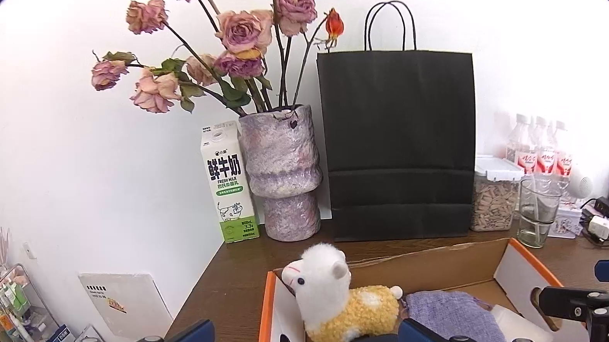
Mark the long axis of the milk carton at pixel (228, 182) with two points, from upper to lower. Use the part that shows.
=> (216, 123) and (242, 241)
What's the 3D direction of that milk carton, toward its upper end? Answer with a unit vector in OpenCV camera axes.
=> x=-0.13, y=-0.96, z=-0.23
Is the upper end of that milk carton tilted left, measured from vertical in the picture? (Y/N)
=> Y
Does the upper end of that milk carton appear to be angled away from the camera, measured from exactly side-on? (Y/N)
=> N
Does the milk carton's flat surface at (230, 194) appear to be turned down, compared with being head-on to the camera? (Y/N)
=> Y
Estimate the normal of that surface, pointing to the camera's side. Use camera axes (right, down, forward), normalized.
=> x=0.11, y=0.23, z=-0.97
